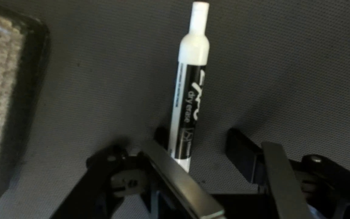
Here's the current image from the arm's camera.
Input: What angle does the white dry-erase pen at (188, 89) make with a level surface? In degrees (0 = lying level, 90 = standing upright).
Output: 6 degrees.
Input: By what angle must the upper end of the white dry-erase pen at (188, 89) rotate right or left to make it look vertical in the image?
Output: Turn it left by 8 degrees.
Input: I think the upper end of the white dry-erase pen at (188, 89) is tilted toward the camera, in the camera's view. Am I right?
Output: Yes.
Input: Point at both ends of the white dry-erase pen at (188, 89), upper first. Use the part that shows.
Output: (200, 1) and (176, 170)
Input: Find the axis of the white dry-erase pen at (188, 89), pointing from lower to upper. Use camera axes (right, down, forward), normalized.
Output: (0.12, -0.95, -0.27)
